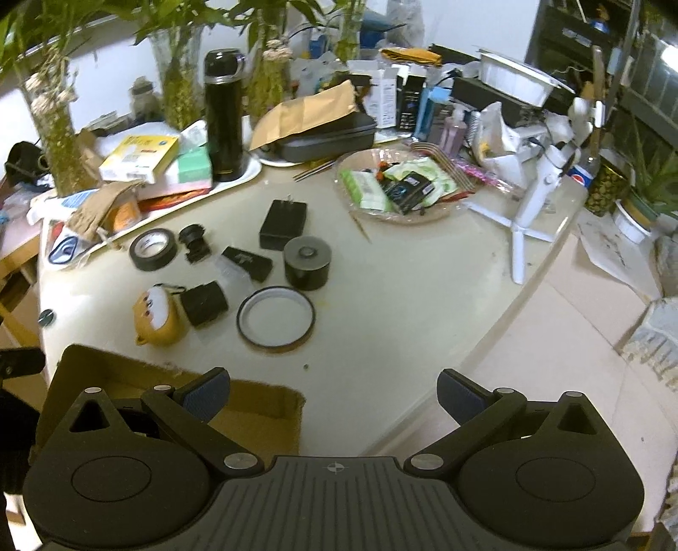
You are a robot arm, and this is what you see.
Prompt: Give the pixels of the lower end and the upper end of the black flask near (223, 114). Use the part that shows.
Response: (227, 181) and (224, 48)

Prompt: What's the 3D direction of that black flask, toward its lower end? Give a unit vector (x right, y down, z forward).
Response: [-0.14, 0.67, 0.73]

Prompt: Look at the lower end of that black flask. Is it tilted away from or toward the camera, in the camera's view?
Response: Away from the camera.

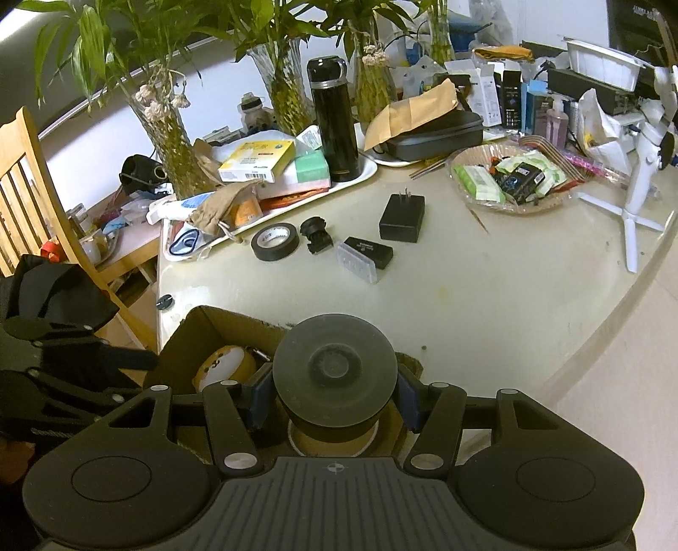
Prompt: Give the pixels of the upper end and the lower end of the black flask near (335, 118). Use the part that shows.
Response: (322, 57) and (347, 181)

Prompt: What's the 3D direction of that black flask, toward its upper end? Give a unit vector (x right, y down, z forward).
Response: [-0.17, -0.71, -0.68]

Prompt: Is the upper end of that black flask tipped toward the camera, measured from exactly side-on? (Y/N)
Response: Y

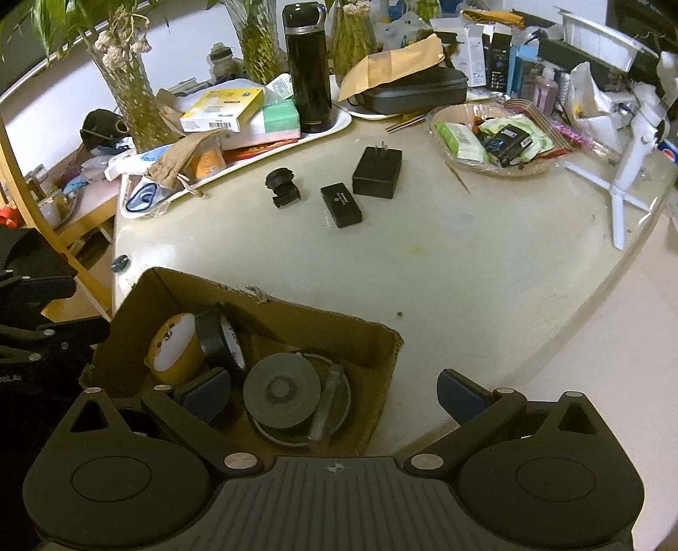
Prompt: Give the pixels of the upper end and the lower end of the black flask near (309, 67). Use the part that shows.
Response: (301, 2) and (317, 132)

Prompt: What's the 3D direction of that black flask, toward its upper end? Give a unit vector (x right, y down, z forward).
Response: [-0.07, -0.62, -0.78]

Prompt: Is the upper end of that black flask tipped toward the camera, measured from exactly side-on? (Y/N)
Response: Y

